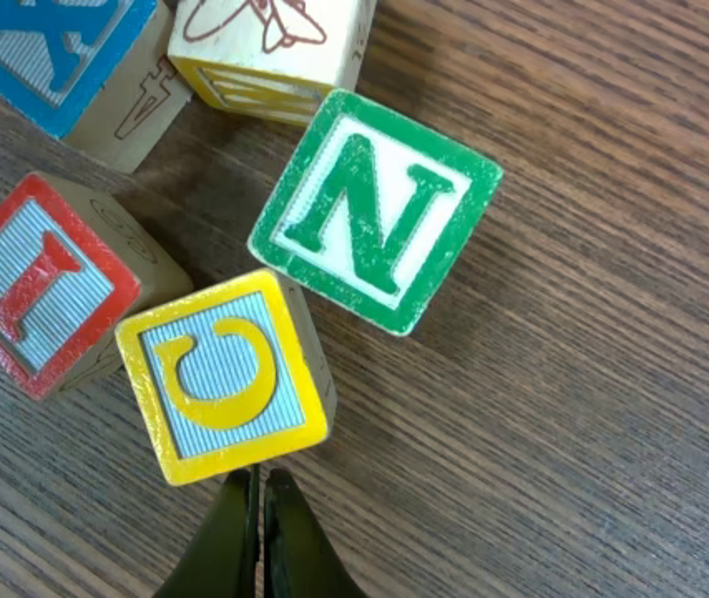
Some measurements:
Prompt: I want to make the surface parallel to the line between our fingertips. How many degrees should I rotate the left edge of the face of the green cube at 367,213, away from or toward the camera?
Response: Turn it 10 deg toward the camera

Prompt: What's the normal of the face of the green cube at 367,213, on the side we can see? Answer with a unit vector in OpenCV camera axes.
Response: (-0.01, 0.04, -1.00)

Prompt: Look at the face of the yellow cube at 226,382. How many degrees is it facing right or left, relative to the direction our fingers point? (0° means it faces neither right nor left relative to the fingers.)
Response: 11 deg left

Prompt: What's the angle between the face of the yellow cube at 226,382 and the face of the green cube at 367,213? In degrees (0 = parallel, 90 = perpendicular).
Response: 1 deg

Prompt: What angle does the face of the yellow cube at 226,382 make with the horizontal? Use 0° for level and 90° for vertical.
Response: 1 deg

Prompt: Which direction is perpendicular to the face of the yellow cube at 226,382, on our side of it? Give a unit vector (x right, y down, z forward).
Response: (0.00, 0.02, -1.00)

